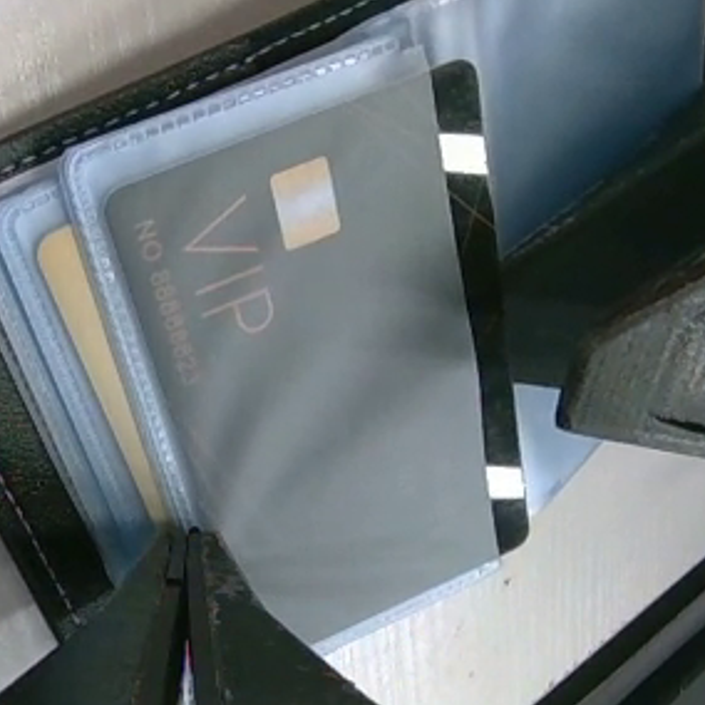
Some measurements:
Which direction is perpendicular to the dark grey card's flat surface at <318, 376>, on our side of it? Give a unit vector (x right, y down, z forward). (0.55, 0.23, -0.80)
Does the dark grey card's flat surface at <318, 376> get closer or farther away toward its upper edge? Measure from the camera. Closer.
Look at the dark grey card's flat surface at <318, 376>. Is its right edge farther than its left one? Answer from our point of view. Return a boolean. True
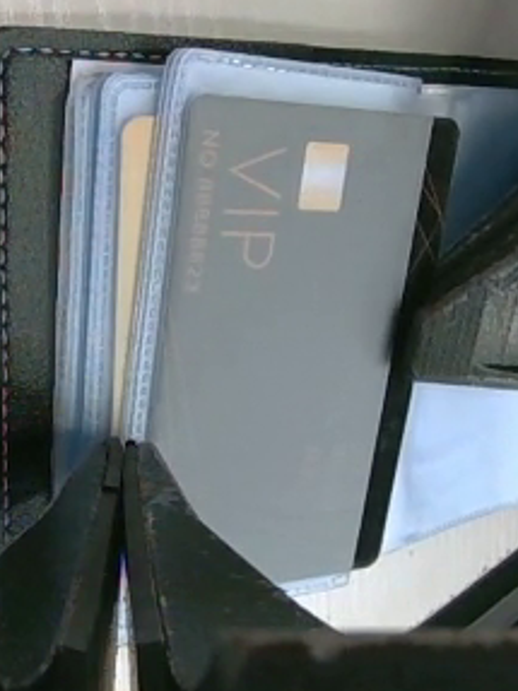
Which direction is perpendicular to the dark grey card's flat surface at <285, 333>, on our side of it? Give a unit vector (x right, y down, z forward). (0.63, 0.26, -0.73)
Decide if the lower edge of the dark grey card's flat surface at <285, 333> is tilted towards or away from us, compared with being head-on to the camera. Away from us.
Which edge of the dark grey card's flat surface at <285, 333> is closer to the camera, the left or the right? The left edge.
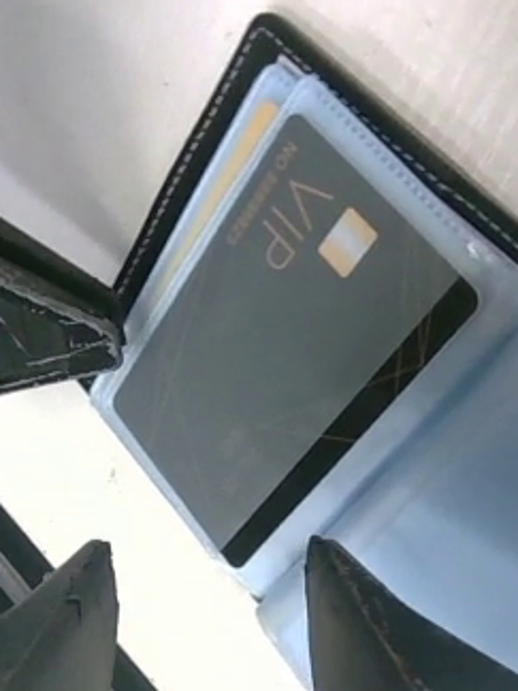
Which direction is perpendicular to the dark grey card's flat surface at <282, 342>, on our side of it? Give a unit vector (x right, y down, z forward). (-0.63, 0.10, -0.77)
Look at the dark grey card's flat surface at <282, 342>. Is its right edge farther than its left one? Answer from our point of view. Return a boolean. False
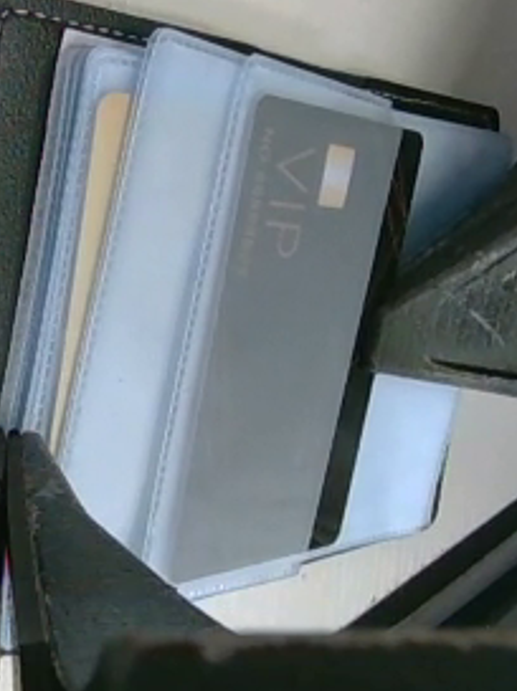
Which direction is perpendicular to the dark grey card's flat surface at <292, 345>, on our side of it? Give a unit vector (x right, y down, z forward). (0.78, 0.24, -0.57)
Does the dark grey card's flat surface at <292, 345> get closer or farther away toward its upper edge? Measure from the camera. Closer.
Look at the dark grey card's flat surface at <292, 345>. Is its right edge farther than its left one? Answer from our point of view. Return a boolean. True
